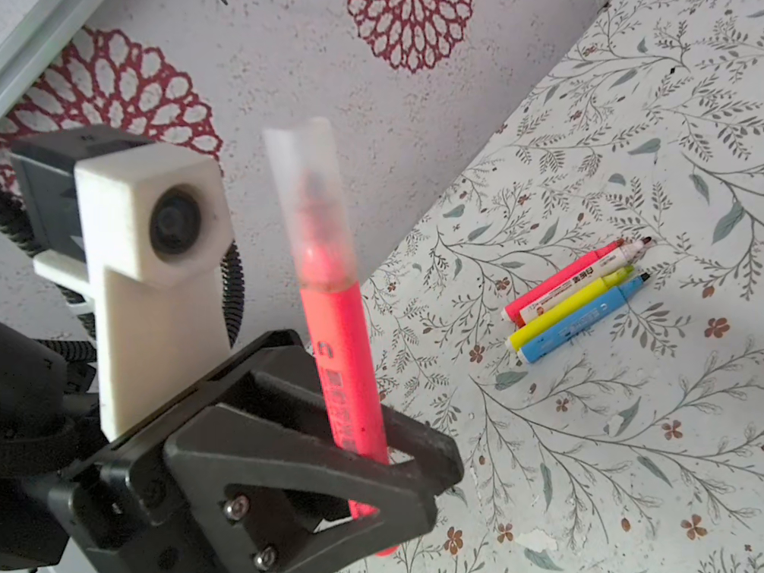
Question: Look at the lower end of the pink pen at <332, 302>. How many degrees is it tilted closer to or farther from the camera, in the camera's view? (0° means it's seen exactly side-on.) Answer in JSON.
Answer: {"direction": "farther", "degrees": 23}

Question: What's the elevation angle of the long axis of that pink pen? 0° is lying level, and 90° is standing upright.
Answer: 53°

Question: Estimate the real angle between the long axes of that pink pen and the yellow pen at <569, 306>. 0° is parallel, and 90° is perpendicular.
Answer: 60°

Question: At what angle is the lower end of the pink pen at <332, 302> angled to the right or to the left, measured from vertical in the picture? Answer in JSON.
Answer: {"direction": "right", "degrees": 11}

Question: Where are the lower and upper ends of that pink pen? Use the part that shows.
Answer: <364, 469> and <296, 120>

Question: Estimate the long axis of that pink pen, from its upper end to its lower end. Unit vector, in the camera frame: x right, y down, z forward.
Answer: [0.14, 0.93, 0.34]

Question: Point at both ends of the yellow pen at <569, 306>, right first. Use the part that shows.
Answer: <633, 266> and <510, 343>

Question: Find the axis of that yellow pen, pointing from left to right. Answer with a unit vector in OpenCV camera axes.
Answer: [0.79, -0.53, -0.31]

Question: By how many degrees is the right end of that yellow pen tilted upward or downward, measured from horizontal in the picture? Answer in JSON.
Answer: {"direction": "up", "degrees": 32}

